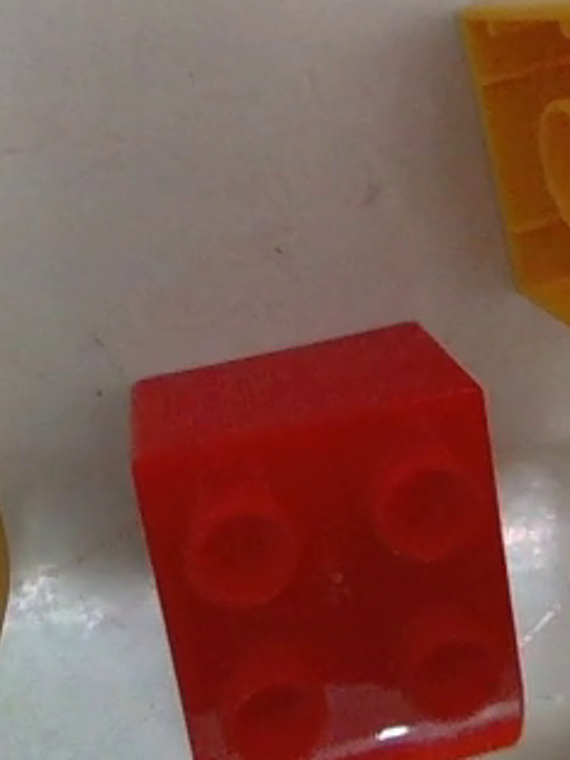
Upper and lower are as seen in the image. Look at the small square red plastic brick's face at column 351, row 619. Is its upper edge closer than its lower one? Yep.
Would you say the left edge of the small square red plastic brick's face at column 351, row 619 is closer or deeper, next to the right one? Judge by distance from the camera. Closer.
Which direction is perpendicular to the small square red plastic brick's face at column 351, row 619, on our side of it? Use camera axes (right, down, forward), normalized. (0.14, 0.27, -0.95)
